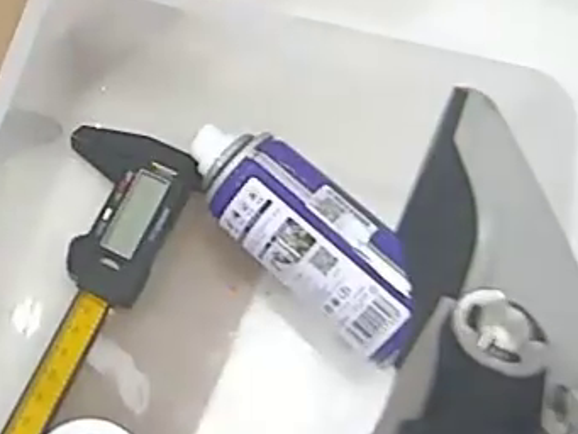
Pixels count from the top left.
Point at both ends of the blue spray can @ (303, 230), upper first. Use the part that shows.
(202, 128) and (415, 343)
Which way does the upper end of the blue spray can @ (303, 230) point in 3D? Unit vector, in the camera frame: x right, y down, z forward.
[-0.69, -0.71, 0.13]
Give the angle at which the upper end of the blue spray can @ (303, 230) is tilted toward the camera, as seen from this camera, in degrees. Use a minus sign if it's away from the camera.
-7
